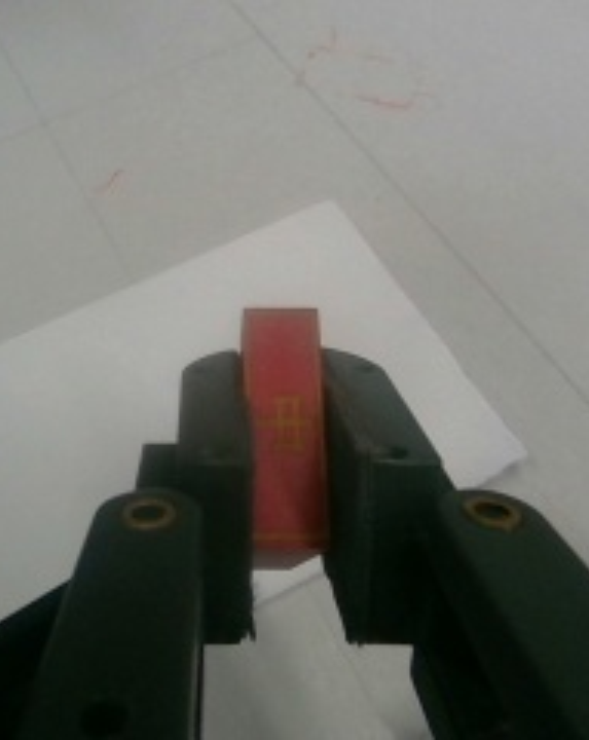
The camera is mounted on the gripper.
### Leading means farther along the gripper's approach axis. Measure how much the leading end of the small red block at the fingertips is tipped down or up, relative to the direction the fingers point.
Up by 46 degrees

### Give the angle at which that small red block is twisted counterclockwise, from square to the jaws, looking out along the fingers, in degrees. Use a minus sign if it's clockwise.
2

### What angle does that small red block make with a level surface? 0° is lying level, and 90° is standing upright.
2 degrees

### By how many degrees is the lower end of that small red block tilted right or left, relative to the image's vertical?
Right by 4 degrees

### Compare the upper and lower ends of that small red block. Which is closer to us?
The lower end

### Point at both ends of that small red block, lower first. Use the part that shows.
(296, 565) and (276, 308)

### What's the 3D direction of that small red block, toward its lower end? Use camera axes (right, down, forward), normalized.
[0.08, 0.90, -0.43]

